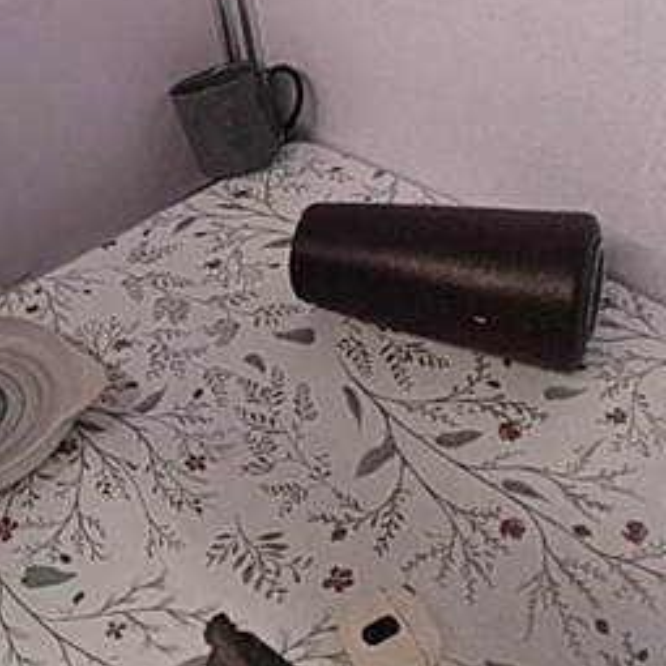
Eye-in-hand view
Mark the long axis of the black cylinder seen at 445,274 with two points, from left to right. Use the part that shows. 291,251 and 599,299
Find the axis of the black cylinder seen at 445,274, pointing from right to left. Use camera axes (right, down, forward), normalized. x=-0.88, y=-0.18, z=0.44
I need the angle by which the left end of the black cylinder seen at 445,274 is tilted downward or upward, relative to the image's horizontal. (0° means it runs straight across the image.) 9 degrees up
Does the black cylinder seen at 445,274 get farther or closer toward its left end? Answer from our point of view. Farther
